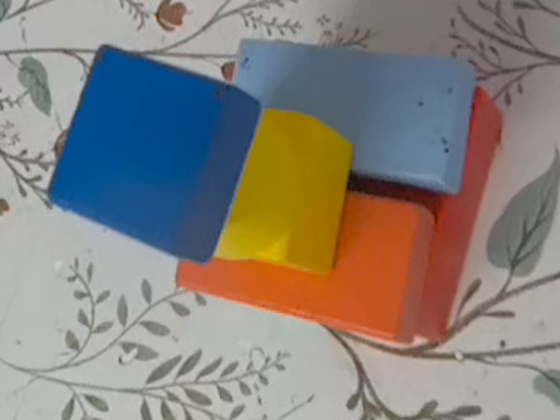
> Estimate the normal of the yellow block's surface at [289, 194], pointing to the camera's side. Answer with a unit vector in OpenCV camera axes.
(0.86, 0.16, -0.48)
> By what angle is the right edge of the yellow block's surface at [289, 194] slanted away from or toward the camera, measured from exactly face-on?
61° away from the camera.
